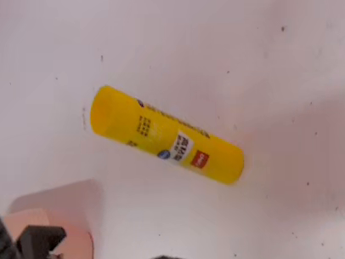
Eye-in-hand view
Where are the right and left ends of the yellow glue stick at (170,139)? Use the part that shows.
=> (242,171) and (92,104)
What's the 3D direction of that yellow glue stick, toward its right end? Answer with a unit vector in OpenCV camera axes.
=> x=0.79, y=0.30, z=0.53
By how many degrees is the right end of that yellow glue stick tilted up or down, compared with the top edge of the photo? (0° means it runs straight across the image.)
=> 24 degrees down
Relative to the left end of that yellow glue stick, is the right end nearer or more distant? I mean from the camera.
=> more distant
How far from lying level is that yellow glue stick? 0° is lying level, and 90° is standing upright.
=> 89 degrees
